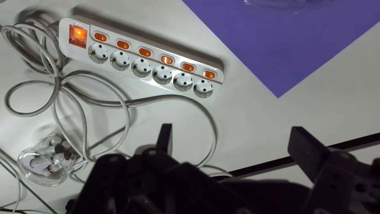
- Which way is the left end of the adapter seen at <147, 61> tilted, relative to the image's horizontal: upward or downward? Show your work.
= Ends: left <57, 30>; right <221, 87>
Result: Upward
